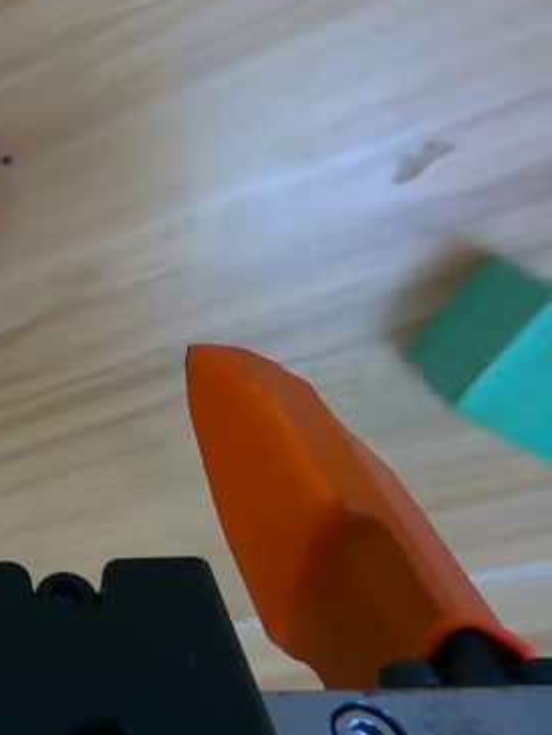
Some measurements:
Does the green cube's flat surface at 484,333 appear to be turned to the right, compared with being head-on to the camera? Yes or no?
No.

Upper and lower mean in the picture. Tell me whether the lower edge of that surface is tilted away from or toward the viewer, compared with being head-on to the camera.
Toward the viewer.

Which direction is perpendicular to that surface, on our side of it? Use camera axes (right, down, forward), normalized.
(-0.81, -0.48, -0.34)

